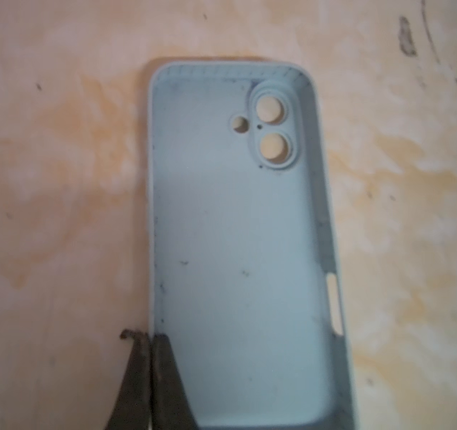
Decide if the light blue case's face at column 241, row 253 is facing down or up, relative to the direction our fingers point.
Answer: Up
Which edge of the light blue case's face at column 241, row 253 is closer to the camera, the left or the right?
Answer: Left
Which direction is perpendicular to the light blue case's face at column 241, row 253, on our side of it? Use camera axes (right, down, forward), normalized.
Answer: x=0.39, y=-0.11, z=-0.91
